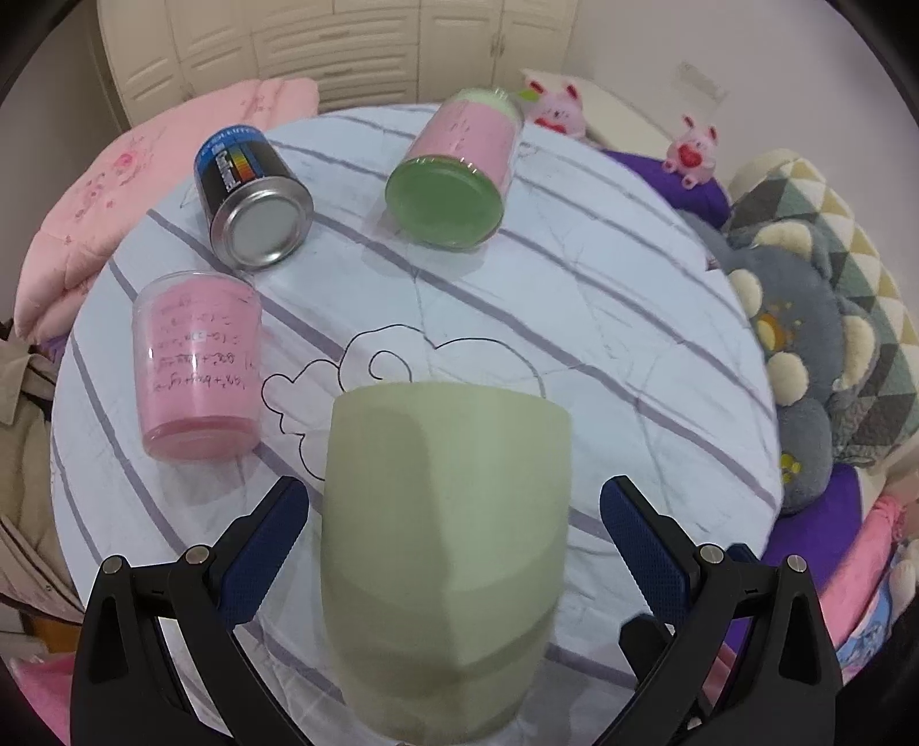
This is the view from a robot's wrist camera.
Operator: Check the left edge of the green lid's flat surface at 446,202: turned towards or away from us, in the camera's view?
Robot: Away.
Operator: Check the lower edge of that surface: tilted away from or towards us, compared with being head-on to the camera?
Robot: Away.
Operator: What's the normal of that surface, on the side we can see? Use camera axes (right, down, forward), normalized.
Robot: (-0.19, 0.84, -0.51)
